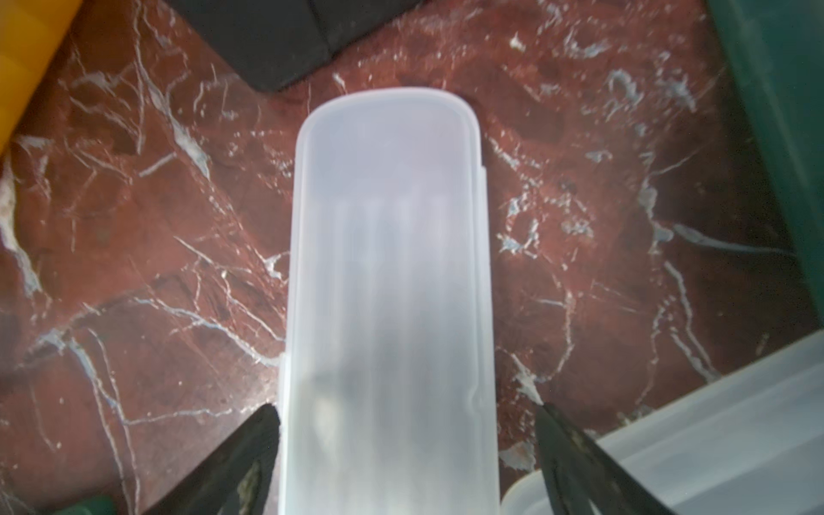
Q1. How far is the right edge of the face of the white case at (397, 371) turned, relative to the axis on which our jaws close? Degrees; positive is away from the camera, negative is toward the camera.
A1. -7

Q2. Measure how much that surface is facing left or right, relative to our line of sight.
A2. 9 degrees left

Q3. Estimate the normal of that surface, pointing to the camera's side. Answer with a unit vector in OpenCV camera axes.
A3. x=-0.11, y=-0.10, z=-0.99

